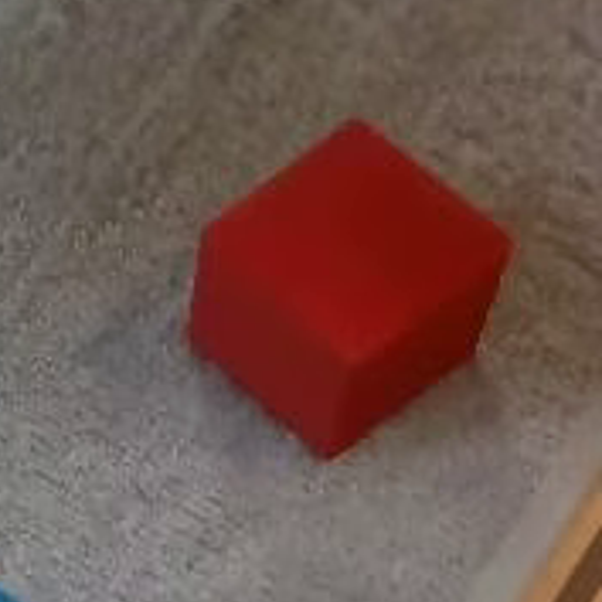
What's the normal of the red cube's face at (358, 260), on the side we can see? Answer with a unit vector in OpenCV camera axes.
x=0.09, y=-0.50, z=-0.86
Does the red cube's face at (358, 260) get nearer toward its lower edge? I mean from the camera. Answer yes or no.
yes
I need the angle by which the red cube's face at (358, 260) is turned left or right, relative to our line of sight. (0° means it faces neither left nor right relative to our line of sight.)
7 deg right
